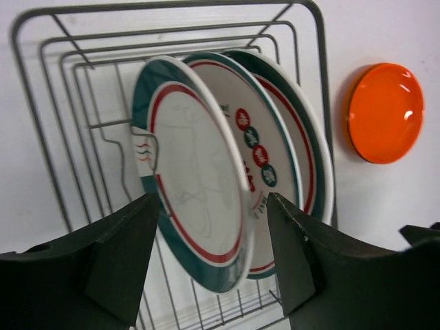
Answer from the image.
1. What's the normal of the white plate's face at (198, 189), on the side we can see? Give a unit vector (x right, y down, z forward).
[-0.82, 0.20, -0.53]
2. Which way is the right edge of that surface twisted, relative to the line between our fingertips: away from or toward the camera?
toward the camera
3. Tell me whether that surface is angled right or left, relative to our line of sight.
left
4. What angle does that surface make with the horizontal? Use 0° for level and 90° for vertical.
75°
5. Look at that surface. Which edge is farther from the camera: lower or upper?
the lower edge
